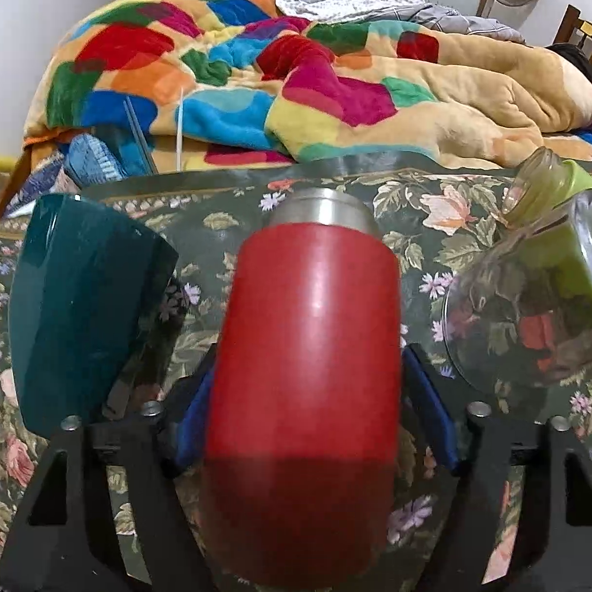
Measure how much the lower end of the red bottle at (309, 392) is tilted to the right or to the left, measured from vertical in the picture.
left by 4°
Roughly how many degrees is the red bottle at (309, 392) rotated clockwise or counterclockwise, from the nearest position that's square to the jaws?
CW by 5°
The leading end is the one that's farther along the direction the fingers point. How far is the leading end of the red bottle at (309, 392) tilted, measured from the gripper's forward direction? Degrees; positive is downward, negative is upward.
-50
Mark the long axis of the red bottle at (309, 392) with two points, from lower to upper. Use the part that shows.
(294, 588) and (325, 189)
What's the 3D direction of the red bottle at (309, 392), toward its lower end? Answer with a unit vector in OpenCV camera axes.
[-0.10, 0.94, -0.34]
